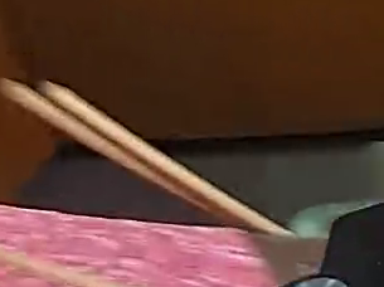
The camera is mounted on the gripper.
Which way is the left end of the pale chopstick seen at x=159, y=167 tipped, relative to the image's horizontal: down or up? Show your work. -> Ends: left x=40, y=83; right x=283, y=243
Result: up
